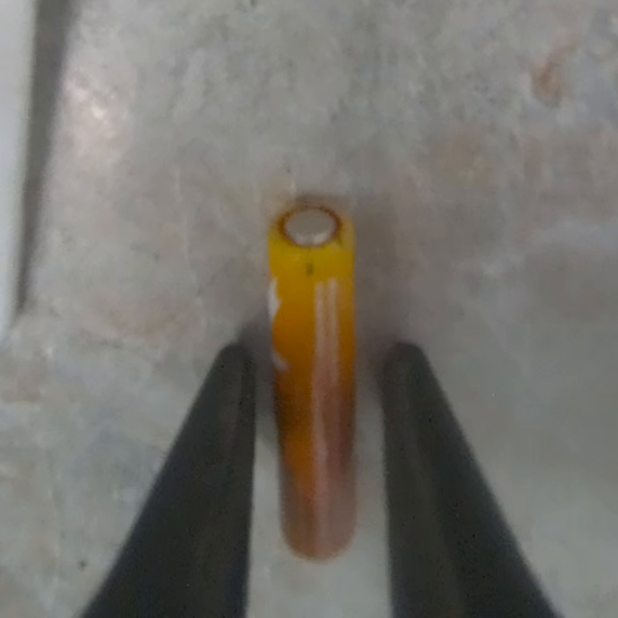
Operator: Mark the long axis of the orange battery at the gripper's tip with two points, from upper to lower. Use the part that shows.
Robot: (x=310, y=203) and (x=320, y=559)
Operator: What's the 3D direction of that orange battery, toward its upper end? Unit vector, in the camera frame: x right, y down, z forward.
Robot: x=-0.04, y=-0.83, z=-0.55
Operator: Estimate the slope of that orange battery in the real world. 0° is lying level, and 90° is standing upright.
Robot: 6 degrees
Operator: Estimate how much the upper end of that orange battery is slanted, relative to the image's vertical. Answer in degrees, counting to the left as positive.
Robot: 2
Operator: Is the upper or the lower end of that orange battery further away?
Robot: lower
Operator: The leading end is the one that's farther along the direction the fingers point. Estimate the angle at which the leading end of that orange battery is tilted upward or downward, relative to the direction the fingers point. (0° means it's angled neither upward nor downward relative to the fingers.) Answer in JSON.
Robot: {"direction": "up", "degrees": 73}
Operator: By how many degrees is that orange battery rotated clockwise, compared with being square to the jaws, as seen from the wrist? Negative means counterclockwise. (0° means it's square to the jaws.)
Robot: -2
